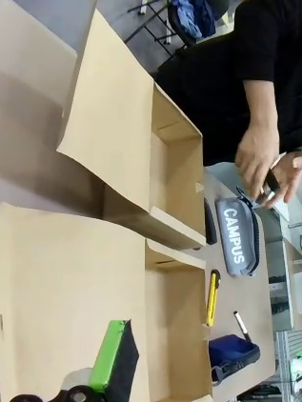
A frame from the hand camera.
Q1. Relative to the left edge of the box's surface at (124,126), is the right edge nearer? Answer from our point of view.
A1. No

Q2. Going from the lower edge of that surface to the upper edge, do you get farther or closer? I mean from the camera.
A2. Farther

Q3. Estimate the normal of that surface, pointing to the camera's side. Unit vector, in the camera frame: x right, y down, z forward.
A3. (0.89, -0.17, -0.43)

